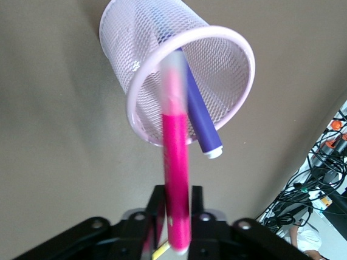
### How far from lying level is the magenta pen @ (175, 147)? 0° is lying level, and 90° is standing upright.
29 deg

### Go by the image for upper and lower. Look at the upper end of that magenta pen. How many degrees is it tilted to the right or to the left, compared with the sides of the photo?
To the left by 1 deg

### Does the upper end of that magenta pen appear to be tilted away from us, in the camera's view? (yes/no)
No

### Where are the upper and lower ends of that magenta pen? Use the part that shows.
(174, 50) and (178, 254)

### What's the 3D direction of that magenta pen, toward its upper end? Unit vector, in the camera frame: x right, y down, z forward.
x=-0.02, y=-0.96, z=-0.27

